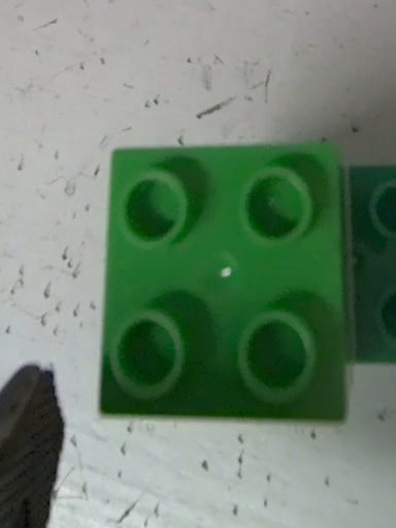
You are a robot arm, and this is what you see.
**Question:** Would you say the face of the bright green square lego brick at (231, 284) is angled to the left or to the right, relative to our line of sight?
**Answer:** Left.

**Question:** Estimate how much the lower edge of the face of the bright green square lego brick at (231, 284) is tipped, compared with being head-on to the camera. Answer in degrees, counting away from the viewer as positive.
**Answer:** 5

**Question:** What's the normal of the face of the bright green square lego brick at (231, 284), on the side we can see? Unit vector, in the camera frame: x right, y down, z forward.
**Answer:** (-0.23, 0.06, -0.97)

